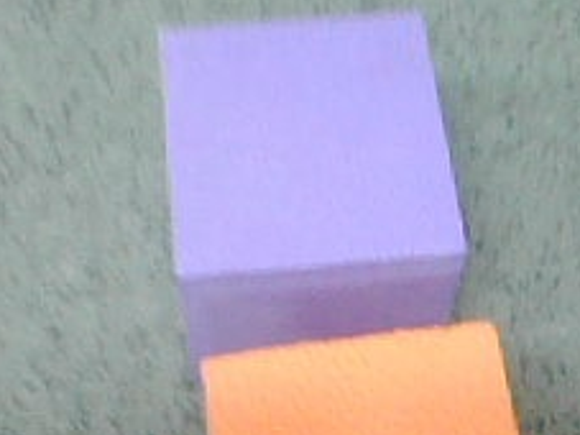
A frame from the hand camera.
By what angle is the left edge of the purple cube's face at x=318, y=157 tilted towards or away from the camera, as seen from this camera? 2 degrees towards the camera.
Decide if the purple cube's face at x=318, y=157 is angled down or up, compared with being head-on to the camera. Up.
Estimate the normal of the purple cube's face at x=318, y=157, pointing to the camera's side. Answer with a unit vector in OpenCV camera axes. [0.01, -0.45, -0.89]
